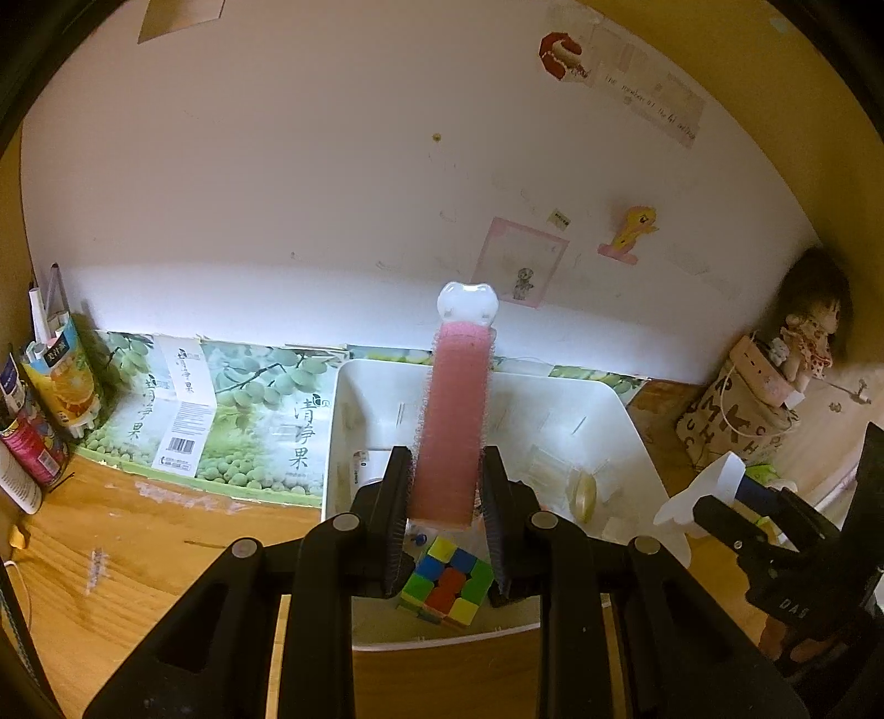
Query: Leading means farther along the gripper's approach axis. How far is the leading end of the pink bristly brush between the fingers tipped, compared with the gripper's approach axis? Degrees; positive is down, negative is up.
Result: -34
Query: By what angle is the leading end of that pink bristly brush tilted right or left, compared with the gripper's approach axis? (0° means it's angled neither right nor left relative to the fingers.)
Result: 11 deg right.
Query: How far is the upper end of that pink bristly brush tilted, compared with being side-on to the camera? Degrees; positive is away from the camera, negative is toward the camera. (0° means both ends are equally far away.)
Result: 40
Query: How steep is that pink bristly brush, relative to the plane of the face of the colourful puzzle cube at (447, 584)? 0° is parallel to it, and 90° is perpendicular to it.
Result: 10 deg.
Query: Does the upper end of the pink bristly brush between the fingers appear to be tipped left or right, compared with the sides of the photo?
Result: Right.
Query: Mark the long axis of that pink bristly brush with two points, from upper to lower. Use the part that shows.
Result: (473, 282) and (435, 525)
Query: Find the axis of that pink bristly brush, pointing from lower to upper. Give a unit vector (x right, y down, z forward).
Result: [0.15, -0.73, 0.66]
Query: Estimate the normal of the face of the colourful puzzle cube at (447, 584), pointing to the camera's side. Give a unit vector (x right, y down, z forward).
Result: [0.23, -0.75, -0.62]
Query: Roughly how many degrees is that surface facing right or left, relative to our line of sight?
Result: 14 deg right.
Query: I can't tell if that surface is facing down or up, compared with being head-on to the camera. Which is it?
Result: Up.
